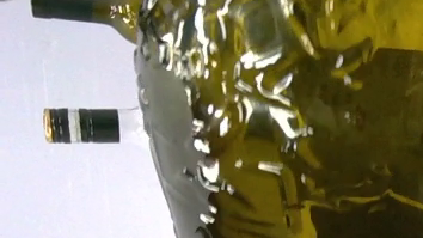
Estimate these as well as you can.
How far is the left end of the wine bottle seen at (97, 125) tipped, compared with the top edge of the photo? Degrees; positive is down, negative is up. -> 1
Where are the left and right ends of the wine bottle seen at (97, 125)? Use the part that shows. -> (43, 127) and (146, 124)
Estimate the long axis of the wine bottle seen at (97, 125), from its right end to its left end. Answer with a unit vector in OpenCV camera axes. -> x=-0.98, y=0.05, z=-0.21
